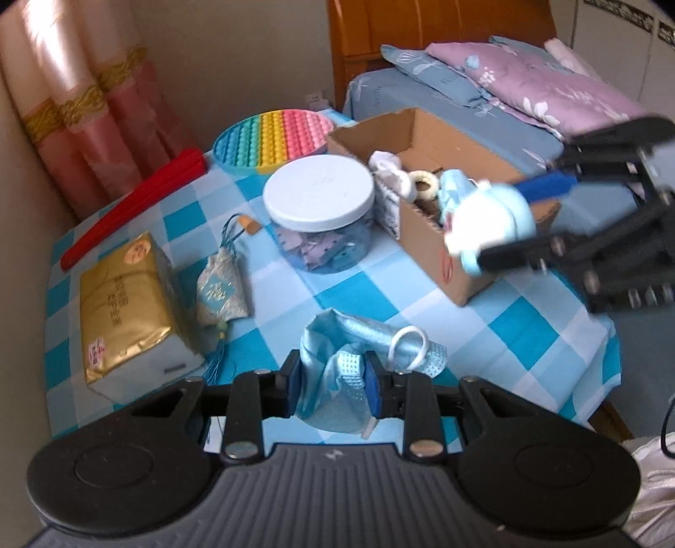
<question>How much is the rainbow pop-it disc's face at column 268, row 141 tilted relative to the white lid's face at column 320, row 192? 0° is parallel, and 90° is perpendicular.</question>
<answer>2°</answer>
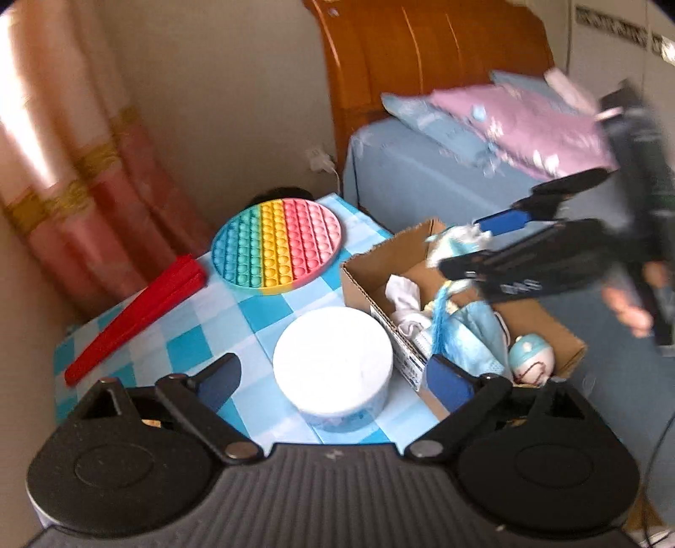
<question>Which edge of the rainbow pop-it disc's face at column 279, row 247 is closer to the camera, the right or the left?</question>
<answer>right</answer>
